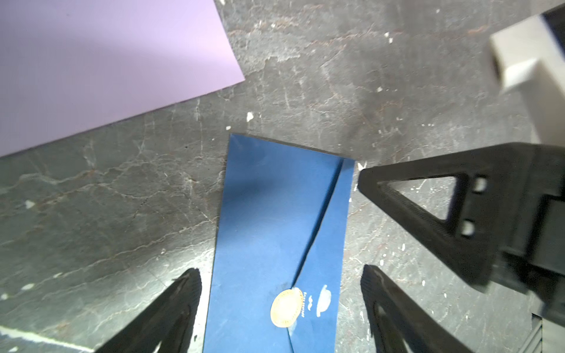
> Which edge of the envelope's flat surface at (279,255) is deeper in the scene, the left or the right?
the right edge
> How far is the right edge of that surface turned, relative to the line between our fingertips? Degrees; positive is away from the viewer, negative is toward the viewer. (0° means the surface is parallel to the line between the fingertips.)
27
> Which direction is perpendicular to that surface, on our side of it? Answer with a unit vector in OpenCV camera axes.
x=0.46, y=0.04, z=-0.89
